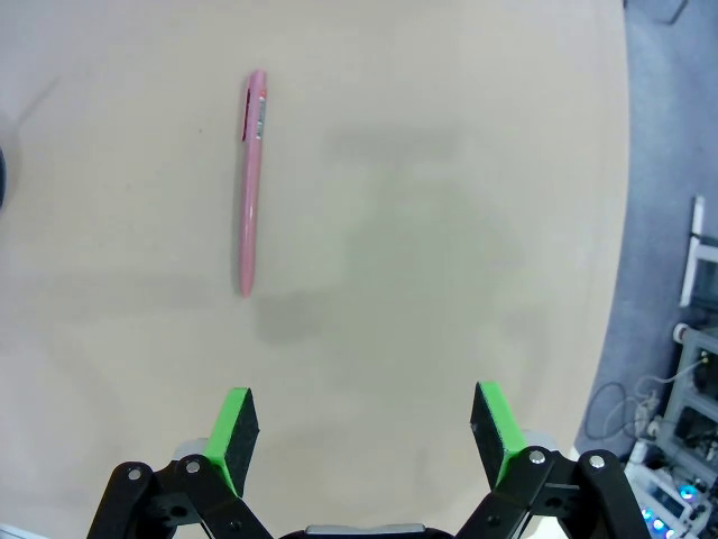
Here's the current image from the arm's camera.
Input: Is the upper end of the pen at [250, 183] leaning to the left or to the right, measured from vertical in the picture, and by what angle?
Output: to the right by 3 degrees
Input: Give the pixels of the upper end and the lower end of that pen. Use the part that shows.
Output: [258, 70] and [248, 297]
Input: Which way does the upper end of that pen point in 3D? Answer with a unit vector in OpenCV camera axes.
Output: x=0.06, y=-0.98, z=-0.19
